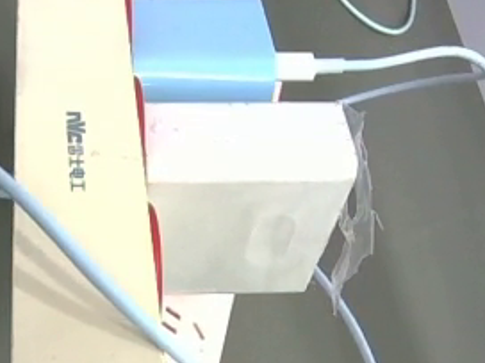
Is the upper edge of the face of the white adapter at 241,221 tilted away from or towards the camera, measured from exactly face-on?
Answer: towards
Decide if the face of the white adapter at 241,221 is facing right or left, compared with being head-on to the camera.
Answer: right
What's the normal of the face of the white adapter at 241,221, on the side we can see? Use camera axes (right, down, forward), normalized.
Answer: x=0.18, y=0.68, z=-0.71
